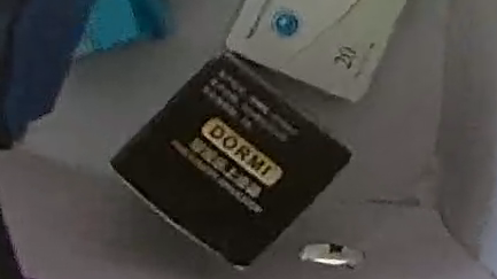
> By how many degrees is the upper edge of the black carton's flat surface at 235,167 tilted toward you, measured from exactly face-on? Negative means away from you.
7
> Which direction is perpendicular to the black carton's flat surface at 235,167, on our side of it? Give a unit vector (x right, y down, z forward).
(-0.03, 0.09, -1.00)
